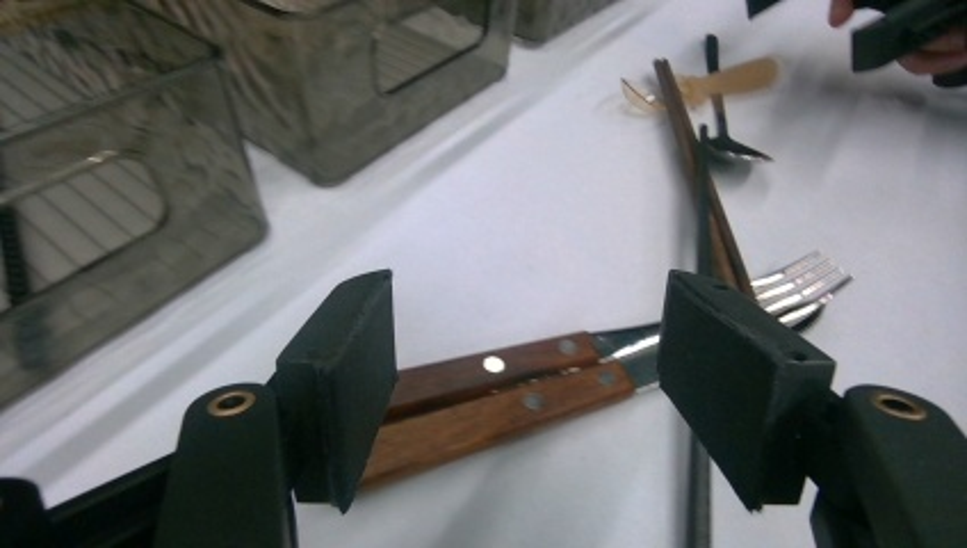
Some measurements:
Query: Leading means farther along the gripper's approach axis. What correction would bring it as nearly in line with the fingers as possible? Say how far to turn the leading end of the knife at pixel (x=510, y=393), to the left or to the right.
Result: turn it 67 deg to the left
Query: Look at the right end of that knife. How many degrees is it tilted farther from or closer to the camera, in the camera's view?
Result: 21 deg farther from the camera
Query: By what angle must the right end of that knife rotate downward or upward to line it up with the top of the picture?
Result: turn it 18 deg downward
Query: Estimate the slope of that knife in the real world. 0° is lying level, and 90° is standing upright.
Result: 2 deg
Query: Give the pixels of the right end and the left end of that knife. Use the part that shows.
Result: (x=665, y=343) and (x=352, y=443)
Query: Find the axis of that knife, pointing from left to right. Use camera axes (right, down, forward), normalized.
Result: (0.92, -0.21, 0.34)
